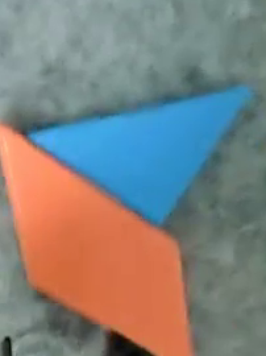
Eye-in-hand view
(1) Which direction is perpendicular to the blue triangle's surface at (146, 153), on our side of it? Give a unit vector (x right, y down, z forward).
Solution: [0.20, 0.09, -0.97]
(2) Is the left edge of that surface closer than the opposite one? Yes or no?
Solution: yes
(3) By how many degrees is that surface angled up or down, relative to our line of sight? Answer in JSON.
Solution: {"direction": "down", "degrees": 3}
